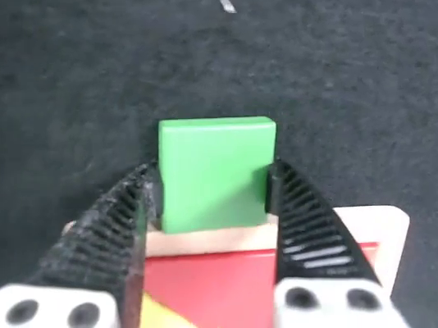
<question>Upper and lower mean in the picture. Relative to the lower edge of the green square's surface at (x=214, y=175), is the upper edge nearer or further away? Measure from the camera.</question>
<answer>Nearer</answer>
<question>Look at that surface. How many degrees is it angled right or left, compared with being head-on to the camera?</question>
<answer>Right by 13 degrees</answer>
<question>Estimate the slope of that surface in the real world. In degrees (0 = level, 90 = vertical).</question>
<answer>1 degree</answer>
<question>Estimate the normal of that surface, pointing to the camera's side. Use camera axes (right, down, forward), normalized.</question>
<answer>x=0.21, y=0.40, z=-0.89</answer>
